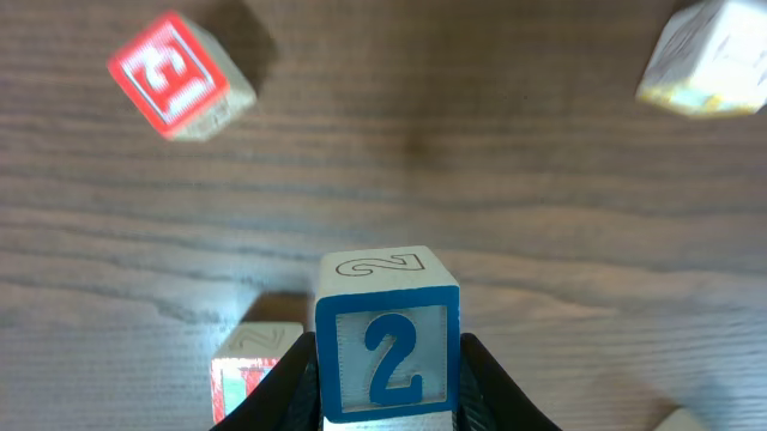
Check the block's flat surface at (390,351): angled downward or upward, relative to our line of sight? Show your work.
Normal (right, down, forward): x=0.13, y=0.14, z=-0.98
Result: down

